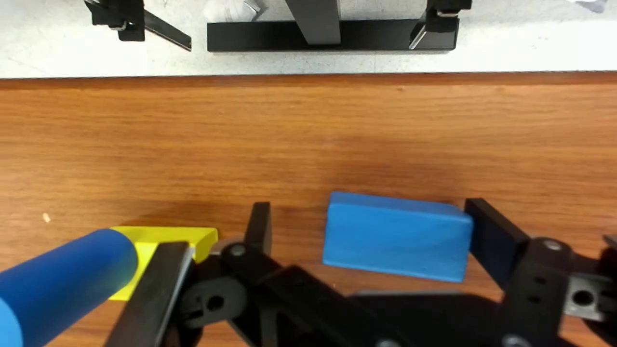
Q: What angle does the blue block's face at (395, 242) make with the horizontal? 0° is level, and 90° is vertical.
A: 2 degrees.
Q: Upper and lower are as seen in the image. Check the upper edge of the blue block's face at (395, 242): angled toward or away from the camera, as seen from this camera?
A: Toward.
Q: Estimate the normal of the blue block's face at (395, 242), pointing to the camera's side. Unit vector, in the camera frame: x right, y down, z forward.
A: x=-0.10, y=0.14, z=-0.99
